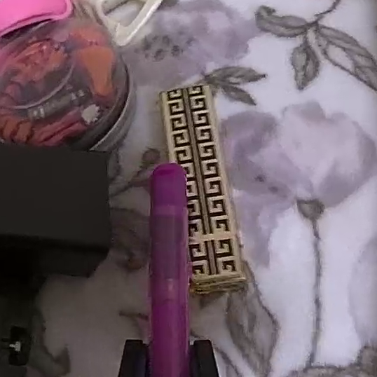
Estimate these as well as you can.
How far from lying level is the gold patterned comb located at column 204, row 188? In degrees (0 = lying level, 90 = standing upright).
1°
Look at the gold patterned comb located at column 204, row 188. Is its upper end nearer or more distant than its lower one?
More distant
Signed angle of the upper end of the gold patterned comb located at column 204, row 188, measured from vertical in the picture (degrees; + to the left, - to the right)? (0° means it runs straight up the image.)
12
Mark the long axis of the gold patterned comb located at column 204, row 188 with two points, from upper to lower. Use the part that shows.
column 181, row 87 and column 226, row 290
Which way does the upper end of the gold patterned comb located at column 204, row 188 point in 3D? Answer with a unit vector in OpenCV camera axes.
(-0.18, -0.88, 0.43)
